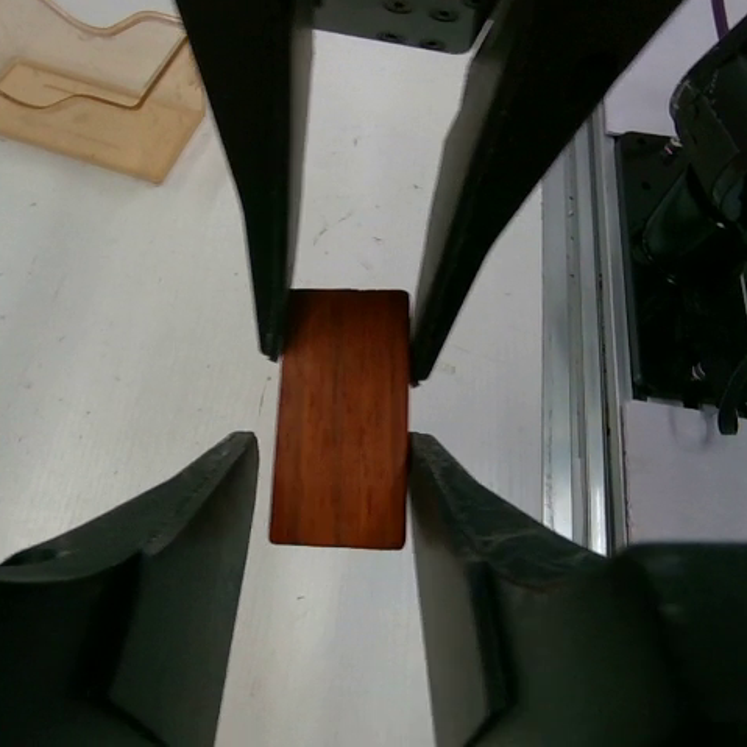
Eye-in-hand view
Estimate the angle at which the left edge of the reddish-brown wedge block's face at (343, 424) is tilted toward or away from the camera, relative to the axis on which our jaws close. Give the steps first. Normal (right, down, forward): x=-0.02, y=-0.28, z=-0.96
Line between the fingertips: x=1.00, y=0.00, z=0.03
Result: Away from the camera by 2 deg
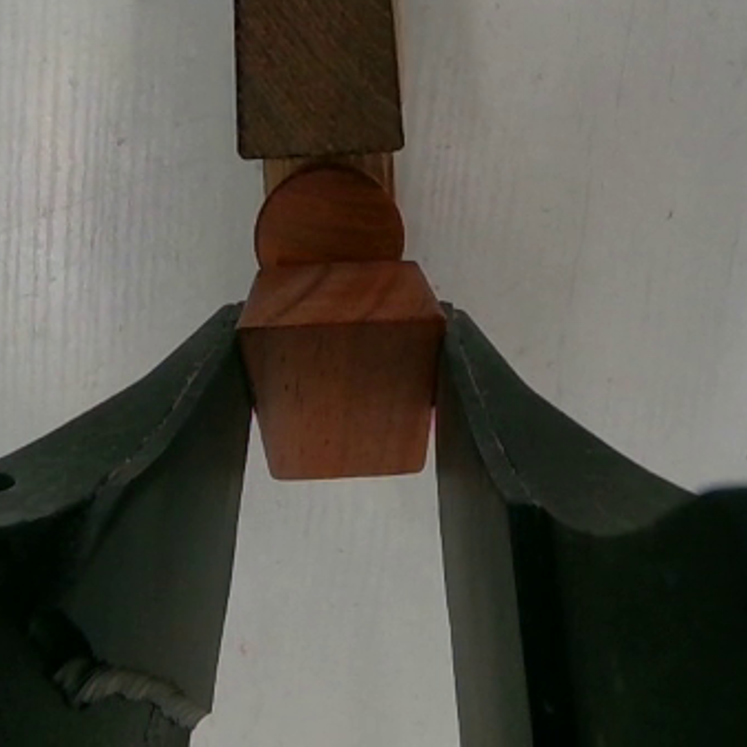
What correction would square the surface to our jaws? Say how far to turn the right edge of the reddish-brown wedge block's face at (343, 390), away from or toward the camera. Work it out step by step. Normal (right, down, forward): x=0.03, y=0.81, z=-0.58
Line between the fingertips: x=1.00, y=0.01, z=-0.01
Result: Turn it toward the camera by 3 deg
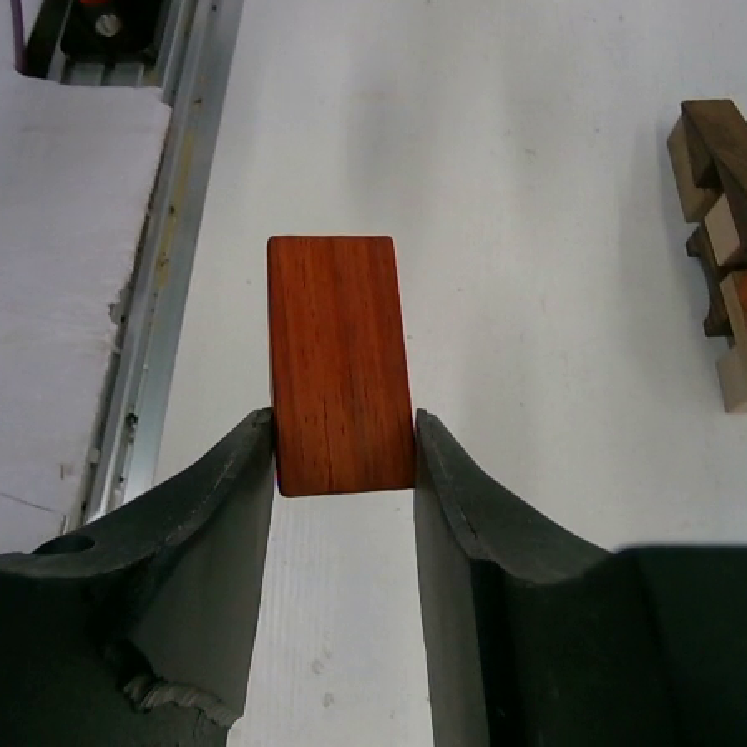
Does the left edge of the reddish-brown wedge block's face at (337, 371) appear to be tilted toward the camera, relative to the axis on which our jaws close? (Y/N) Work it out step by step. Normal (right, down, forward): x=0.16, y=-0.29, z=-0.94
Line between the fingertips: x=1.00, y=0.01, z=0.00
Result: Y
